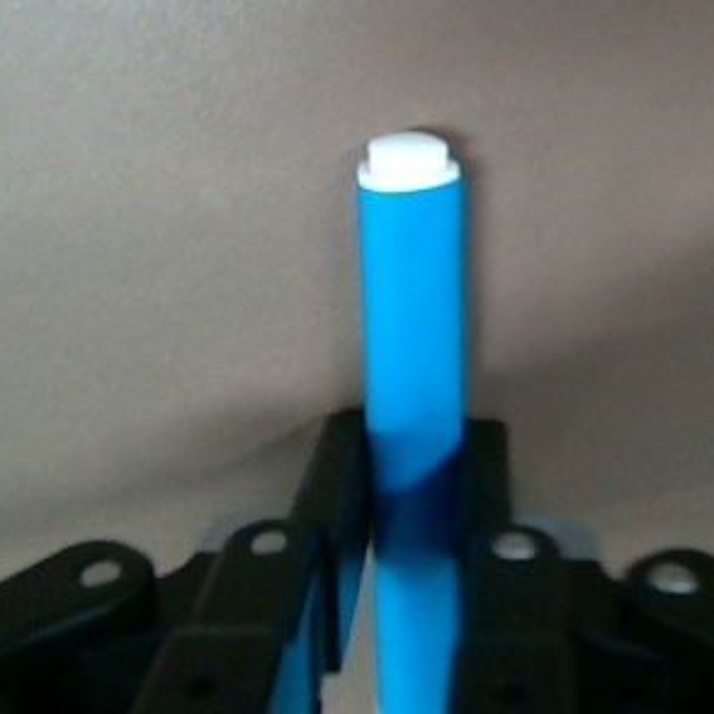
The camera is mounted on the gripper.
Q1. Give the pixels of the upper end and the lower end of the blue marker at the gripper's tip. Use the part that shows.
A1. (413, 132) and (416, 713)

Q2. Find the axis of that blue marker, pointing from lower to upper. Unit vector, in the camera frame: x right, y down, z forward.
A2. x=-0.03, y=-0.91, z=-0.41

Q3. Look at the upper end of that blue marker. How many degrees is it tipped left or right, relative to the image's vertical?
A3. 0 degrees

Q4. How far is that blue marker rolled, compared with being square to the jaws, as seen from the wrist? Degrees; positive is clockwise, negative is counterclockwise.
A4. 1

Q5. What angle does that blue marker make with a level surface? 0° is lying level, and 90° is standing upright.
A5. 1 degree

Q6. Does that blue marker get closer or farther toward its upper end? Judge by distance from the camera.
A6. closer

